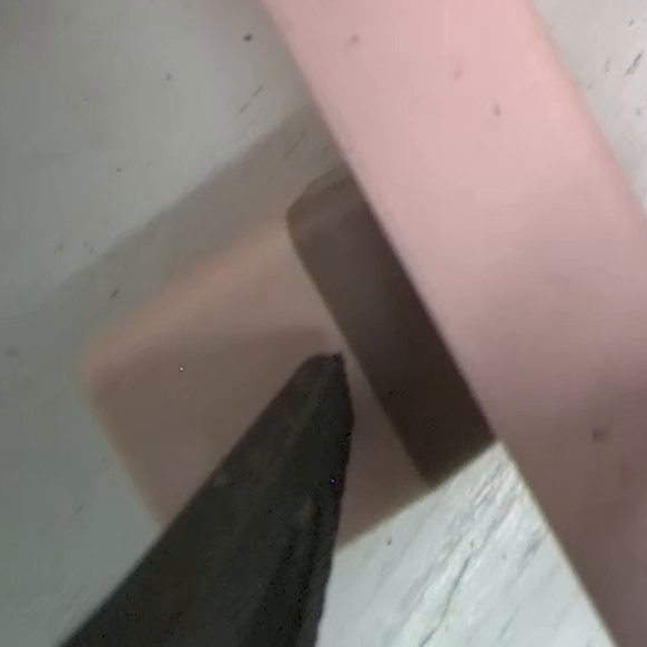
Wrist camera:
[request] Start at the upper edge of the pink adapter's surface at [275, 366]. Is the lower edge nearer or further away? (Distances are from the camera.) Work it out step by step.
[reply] Normal (right, down, forward): [-0.33, 0.34, -0.88]
Result: Further away
